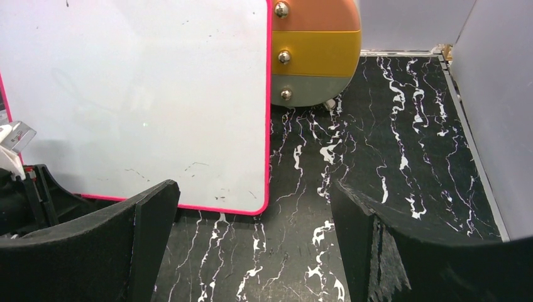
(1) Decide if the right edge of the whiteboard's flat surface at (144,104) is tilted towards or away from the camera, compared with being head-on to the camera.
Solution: towards the camera
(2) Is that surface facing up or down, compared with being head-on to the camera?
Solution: down
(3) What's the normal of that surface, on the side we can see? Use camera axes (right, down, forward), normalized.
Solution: x=-0.17, y=0.26, z=-0.95
